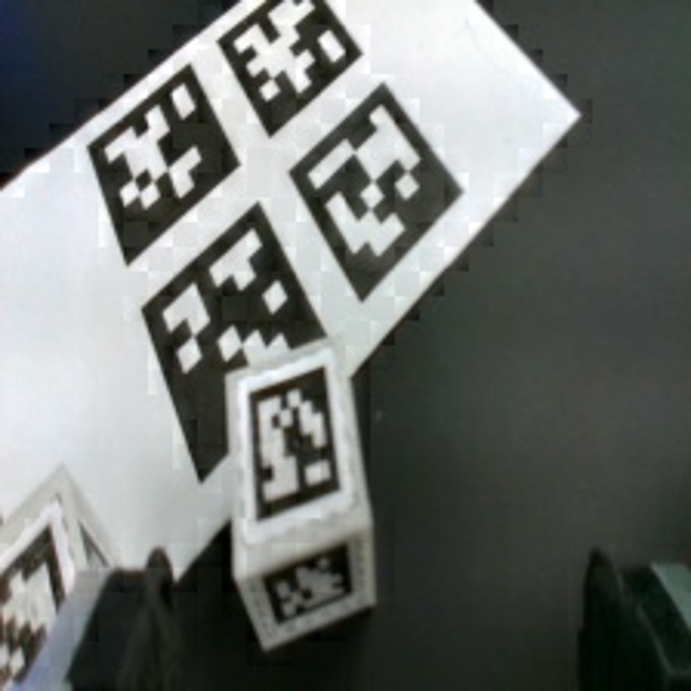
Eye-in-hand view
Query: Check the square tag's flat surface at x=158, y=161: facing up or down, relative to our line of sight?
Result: up
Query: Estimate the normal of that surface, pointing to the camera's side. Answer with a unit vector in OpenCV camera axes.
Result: (-0.08, -0.58, -0.81)
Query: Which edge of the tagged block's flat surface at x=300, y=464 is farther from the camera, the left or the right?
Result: left
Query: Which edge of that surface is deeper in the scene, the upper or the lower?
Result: upper
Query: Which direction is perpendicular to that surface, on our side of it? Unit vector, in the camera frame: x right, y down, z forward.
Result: (-0.08, -0.59, -0.80)
